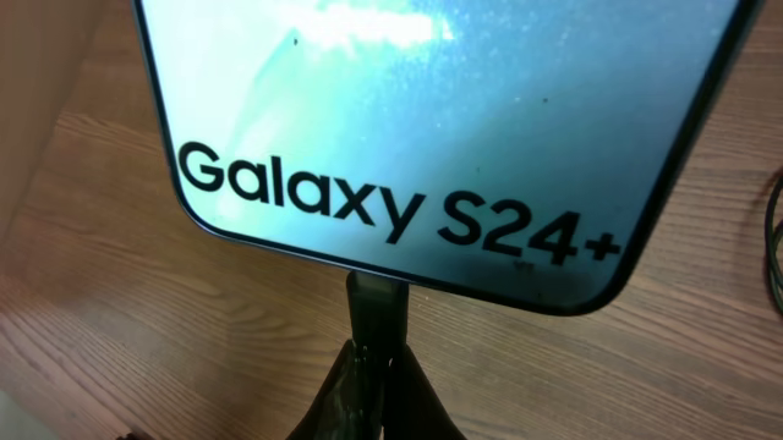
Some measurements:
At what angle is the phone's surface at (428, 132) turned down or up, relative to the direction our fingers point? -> Down by 2 degrees.
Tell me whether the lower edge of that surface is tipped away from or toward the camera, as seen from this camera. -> Away from the camera.
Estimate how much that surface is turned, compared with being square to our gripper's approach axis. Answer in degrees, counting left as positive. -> 13
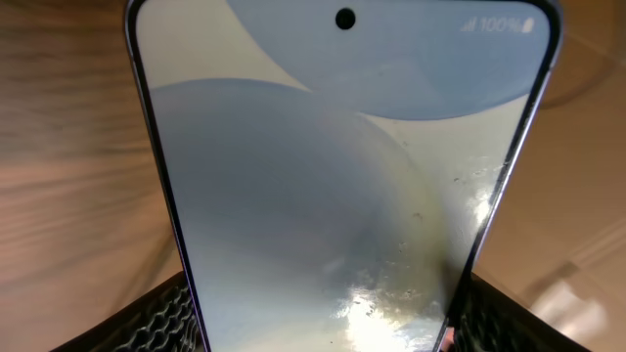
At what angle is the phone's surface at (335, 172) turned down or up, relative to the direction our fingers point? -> Down by 2 degrees.
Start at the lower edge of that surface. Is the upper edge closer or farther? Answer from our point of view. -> Closer.
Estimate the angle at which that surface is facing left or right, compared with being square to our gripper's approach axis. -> Left by 1 degree.
